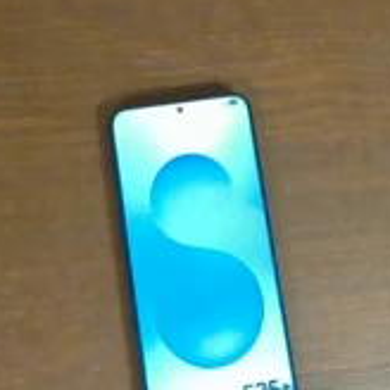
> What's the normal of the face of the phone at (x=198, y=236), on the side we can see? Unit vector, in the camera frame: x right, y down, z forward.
x=0.21, y=0.07, z=-0.97
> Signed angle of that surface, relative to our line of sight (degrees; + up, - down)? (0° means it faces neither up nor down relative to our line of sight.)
-7
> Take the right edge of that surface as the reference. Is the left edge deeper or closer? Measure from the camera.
Closer.
